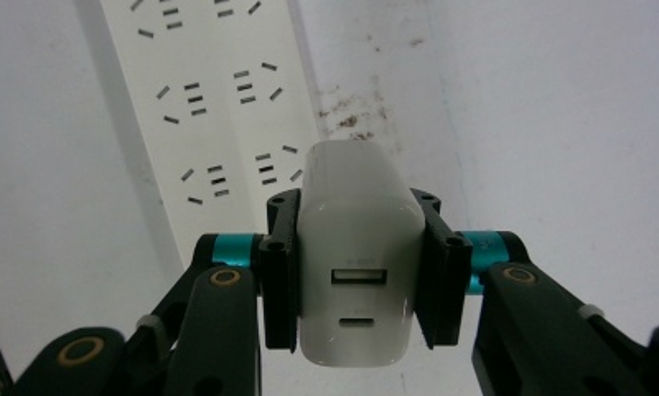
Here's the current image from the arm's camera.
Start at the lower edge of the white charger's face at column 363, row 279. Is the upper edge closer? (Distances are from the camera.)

yes

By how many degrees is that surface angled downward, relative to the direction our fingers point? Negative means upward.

0

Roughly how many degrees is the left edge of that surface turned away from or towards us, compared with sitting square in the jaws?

1 degree towards us

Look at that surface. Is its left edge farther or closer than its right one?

closer

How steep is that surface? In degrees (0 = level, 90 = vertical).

10 degrees

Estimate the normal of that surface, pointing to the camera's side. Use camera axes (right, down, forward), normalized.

x=0.07, y=0.32, z=-0.95

